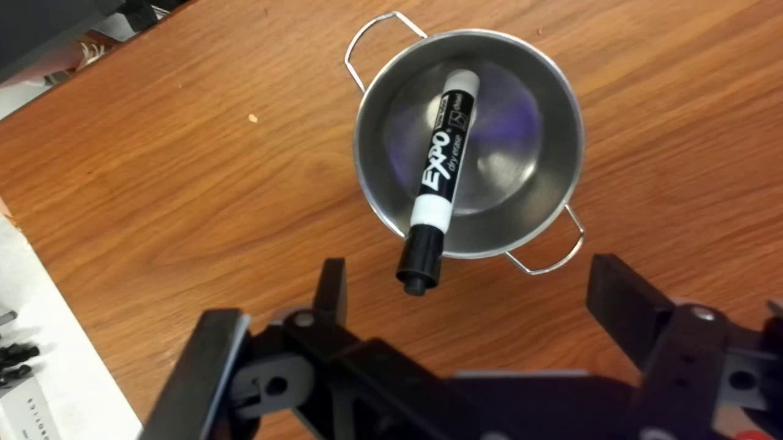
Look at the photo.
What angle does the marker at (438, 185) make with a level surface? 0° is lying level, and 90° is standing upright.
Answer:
44°.
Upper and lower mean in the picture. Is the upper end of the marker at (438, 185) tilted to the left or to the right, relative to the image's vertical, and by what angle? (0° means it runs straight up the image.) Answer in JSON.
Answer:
{"direction": "right", "degrees": 12}
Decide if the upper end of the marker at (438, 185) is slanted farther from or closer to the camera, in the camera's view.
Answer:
Farther.
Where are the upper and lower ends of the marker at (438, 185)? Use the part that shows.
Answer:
(463, 69) and (414, 295)
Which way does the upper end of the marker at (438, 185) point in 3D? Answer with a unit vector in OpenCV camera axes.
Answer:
[0.23, -0.85, 0.47]
